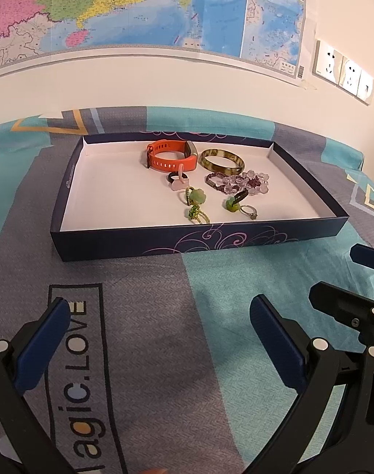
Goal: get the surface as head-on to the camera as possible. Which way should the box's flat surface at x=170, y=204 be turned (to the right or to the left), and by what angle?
Turn it left by 10 deg.
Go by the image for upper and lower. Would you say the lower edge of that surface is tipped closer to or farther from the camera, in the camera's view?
Closer.
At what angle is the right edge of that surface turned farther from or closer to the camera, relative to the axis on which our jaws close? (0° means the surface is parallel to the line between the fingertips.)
Farther by 3 deg.
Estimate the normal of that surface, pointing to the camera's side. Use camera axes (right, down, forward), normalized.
x=0.16, y=-0.67, z=-0.72
